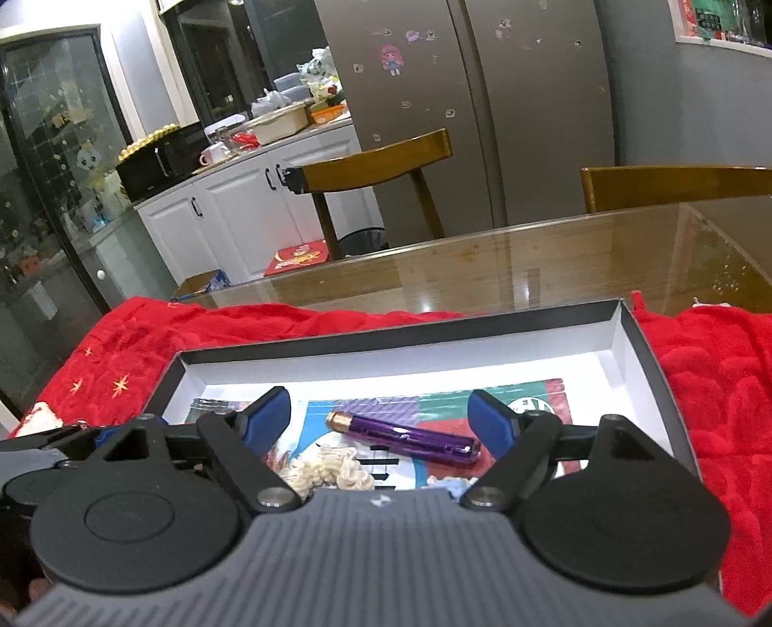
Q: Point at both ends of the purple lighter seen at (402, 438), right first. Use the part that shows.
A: (479, 455) and (326, 416)
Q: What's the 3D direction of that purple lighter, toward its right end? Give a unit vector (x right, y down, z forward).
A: x=0.89, y=0.11, z=-0.44
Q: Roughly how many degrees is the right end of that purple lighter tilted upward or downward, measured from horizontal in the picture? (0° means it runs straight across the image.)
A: down by 14°
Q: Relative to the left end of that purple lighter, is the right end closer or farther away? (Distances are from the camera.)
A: closer
